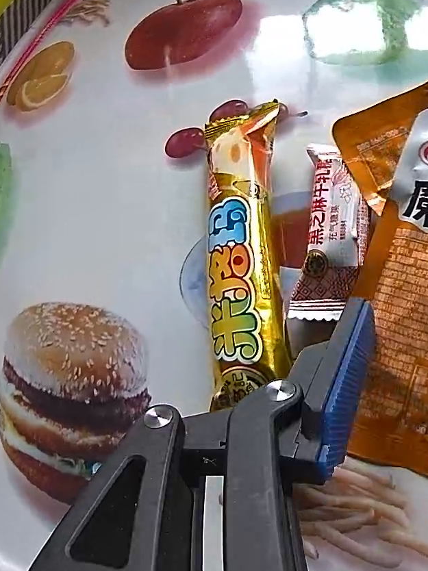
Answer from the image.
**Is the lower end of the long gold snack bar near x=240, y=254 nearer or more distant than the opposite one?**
Nearer

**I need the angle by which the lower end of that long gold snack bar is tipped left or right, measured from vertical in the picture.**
Right by 3°

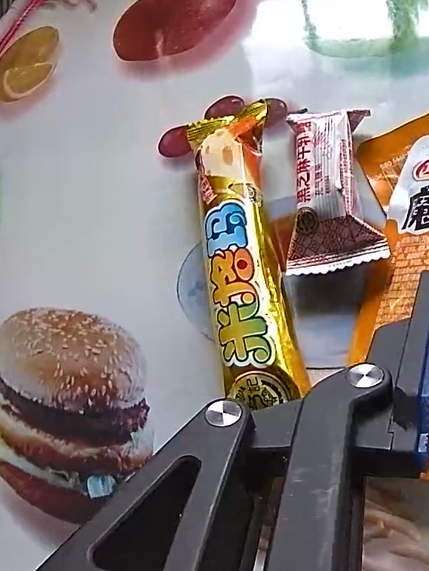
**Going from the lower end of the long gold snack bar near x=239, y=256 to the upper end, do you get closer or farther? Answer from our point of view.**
Farther

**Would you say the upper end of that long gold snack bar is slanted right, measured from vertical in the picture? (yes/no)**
No

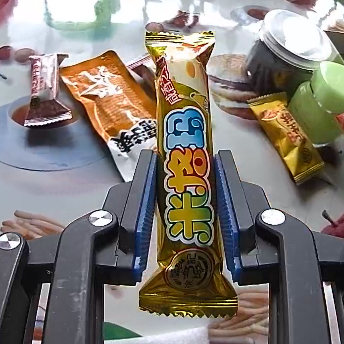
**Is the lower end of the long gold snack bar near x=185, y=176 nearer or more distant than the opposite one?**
Nearer

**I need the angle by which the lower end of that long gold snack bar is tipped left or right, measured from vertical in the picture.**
Right by 2°

